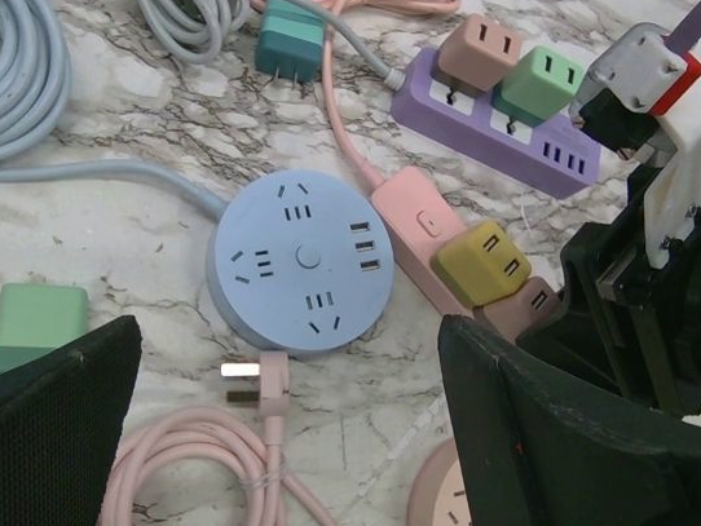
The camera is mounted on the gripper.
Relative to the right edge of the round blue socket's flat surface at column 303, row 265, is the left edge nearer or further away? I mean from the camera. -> Nearer
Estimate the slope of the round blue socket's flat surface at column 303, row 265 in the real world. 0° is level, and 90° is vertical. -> 0 degrees
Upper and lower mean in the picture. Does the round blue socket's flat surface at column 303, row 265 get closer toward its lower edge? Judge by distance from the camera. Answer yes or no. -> Yes
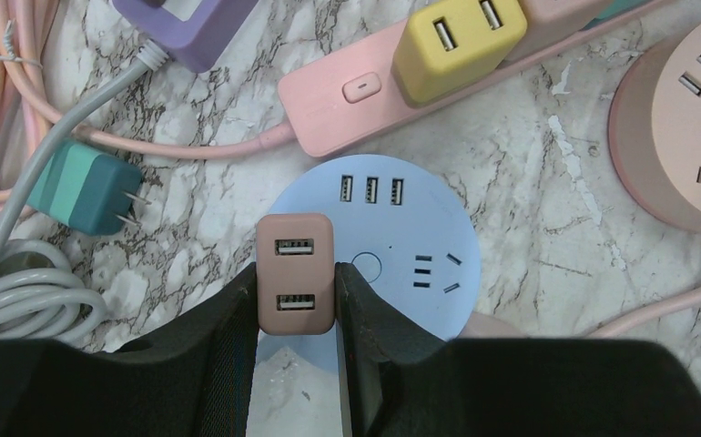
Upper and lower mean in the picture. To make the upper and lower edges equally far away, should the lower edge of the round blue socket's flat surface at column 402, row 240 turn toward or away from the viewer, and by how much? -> Turn it toward the viewer by 3 degrees
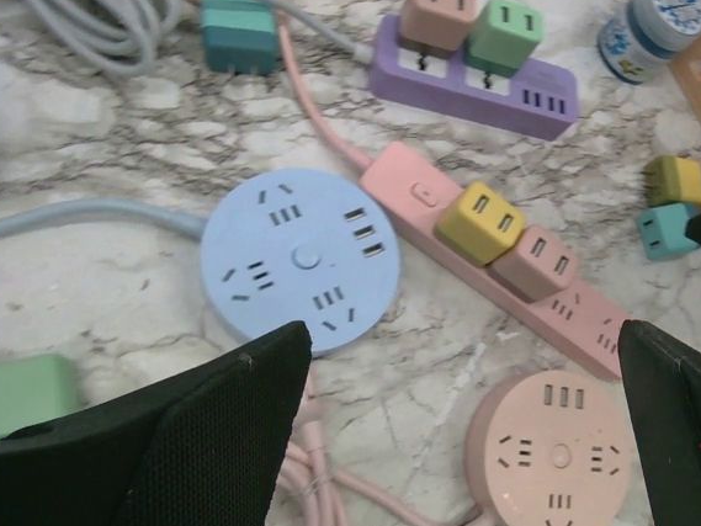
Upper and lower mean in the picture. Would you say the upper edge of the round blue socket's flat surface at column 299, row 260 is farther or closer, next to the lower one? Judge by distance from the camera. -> Farther
